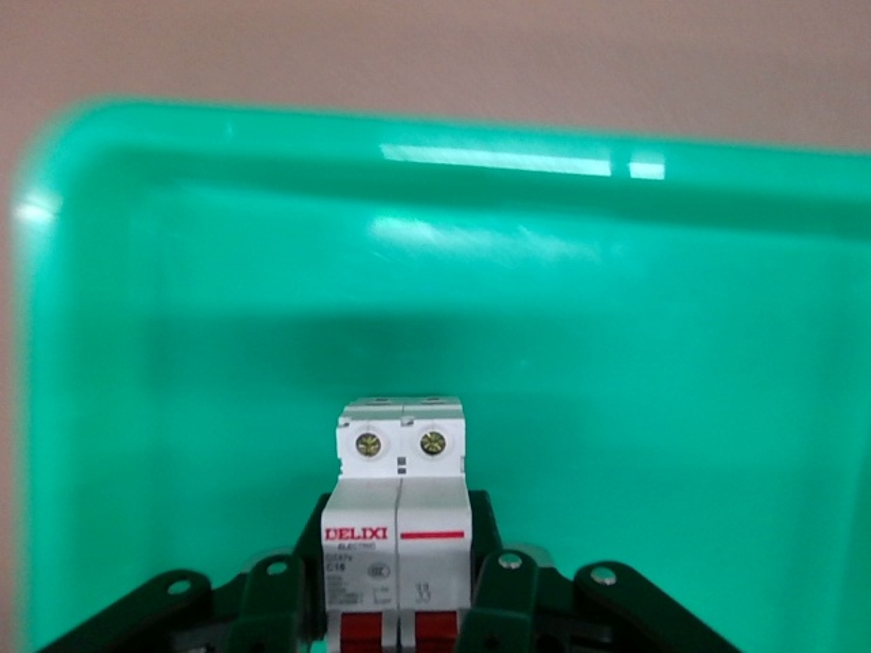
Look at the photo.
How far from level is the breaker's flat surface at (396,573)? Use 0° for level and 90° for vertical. 7°.
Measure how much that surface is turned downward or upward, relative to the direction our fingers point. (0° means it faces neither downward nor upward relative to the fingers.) 7° up.
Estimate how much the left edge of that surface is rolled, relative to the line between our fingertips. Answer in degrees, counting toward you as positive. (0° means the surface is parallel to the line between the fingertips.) 1
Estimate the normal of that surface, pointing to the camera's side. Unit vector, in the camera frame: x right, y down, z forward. [0.02, 0.00, -1.00]
